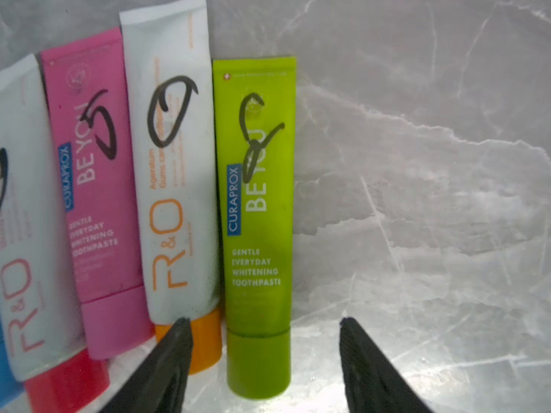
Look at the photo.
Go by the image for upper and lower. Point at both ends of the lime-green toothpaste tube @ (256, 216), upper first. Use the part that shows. (250, 56) and (262, 398)
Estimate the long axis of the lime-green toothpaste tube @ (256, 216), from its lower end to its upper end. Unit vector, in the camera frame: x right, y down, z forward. x=-0.04, y=-1.00, z=-0.03
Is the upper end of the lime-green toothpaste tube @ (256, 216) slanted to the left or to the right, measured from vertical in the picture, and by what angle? to the left by 2°
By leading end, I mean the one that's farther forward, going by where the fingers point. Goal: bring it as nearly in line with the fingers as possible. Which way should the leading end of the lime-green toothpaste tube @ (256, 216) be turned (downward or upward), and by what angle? turn it downward by 61°
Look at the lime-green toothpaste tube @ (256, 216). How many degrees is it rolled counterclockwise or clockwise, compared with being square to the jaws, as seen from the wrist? counterclockwise by 2°
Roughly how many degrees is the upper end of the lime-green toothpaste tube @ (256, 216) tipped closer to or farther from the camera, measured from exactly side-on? closer to the camera by 5°
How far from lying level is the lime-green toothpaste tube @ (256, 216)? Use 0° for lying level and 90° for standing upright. 4°
